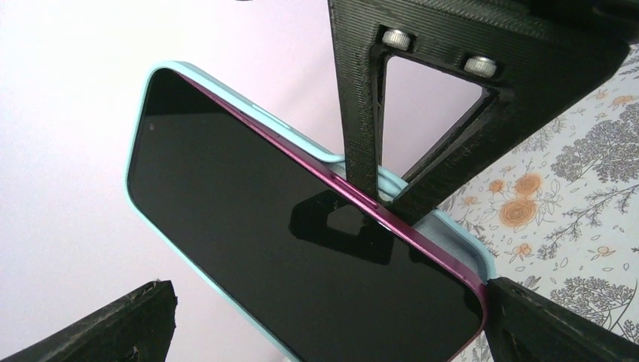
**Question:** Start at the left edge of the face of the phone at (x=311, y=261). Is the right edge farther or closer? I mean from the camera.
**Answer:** Closer.

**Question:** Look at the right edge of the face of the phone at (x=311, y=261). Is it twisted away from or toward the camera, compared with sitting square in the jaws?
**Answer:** Toward.

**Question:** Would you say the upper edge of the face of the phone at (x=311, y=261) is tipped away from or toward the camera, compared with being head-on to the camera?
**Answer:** Toward.

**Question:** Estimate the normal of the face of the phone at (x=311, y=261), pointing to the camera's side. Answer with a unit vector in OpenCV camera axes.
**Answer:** x=-0.32, y=0.28, z=-0.90

